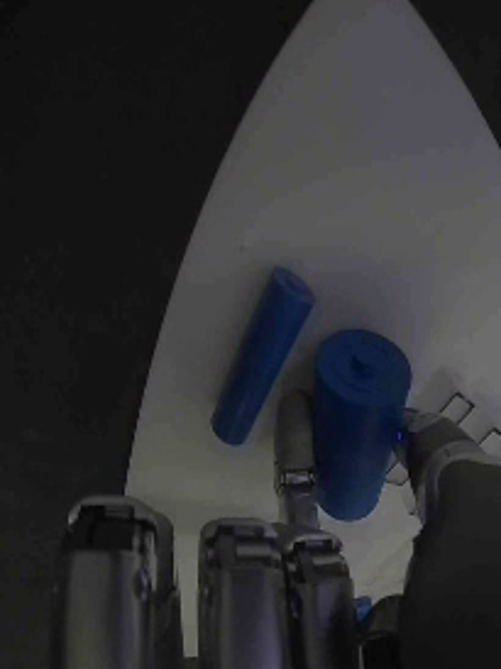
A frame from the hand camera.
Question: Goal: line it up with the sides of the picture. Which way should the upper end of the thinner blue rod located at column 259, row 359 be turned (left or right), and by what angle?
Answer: Turn it 24 degrees left

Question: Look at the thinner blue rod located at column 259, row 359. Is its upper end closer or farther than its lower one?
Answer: Closer

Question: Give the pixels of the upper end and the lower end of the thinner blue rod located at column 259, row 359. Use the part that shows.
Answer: column 298, row 277 and column 224, row 442

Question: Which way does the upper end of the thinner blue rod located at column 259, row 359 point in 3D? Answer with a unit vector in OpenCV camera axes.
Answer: [0.41, -0.79, -0.45]

